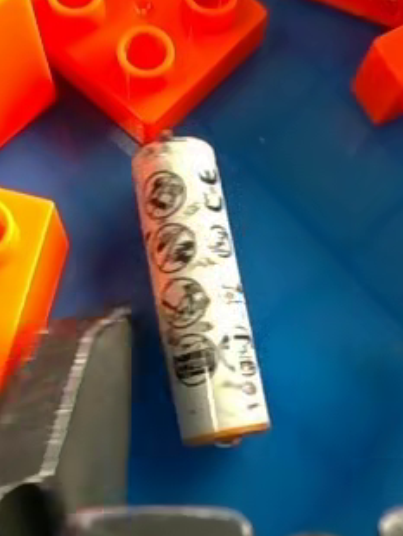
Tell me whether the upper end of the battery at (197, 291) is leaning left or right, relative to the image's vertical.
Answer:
Left.
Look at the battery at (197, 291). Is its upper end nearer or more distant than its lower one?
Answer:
More distant.
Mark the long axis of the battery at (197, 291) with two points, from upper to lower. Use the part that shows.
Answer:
(164, 136) and (228, 444)
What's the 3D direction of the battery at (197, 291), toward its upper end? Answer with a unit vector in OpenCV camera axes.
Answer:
x=-0.19, y=-0.93, z=0.33
